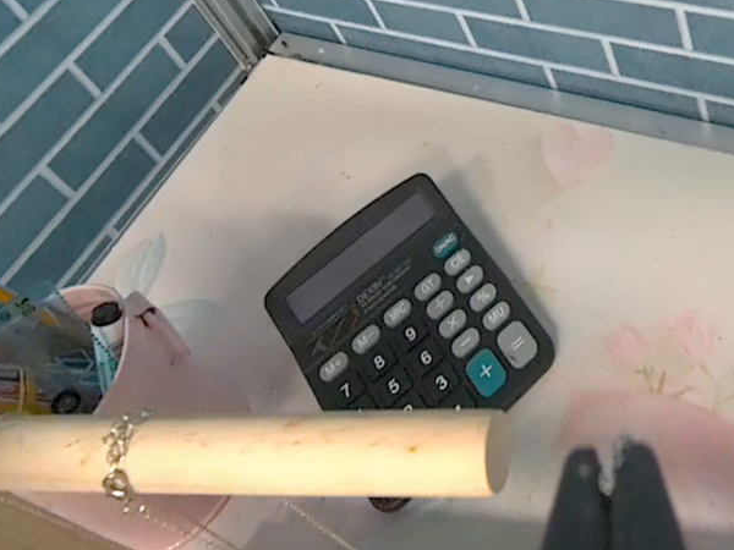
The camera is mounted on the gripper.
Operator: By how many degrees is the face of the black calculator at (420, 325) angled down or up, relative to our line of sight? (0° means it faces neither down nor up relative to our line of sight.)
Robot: Up by 21°.
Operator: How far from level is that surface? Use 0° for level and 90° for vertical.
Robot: 8°.
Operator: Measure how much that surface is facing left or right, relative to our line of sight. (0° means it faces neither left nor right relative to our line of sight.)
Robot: Left by 18°.
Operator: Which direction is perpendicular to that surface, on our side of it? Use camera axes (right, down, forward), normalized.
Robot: x=-0.33, y=-0.40, z=-0.85
